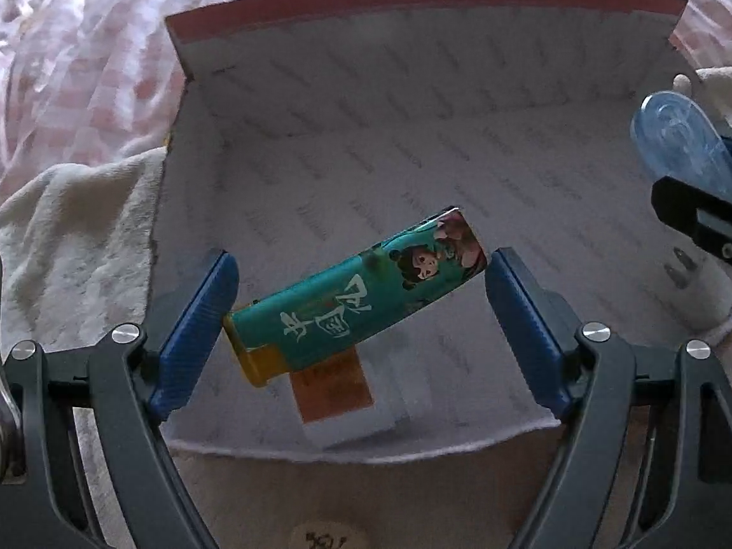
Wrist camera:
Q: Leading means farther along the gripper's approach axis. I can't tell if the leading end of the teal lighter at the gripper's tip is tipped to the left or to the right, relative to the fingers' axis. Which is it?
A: Right.
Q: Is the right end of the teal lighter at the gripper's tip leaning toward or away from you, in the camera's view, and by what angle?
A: Away by 5°.
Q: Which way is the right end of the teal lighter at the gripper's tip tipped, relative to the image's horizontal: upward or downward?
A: Up.
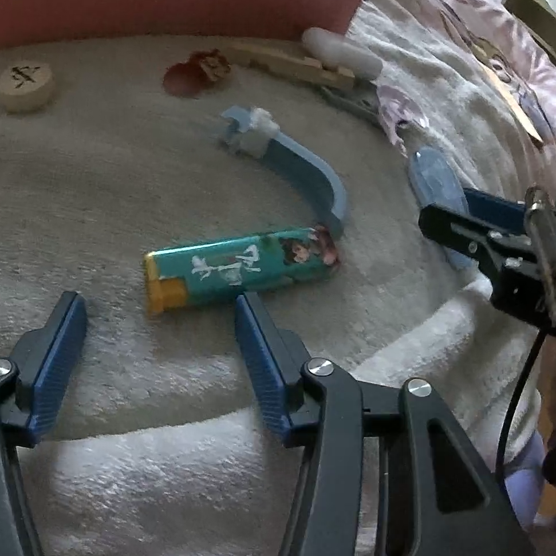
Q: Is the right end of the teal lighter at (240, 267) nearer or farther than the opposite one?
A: Farther.
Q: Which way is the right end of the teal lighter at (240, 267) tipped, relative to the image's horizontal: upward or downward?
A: Up.
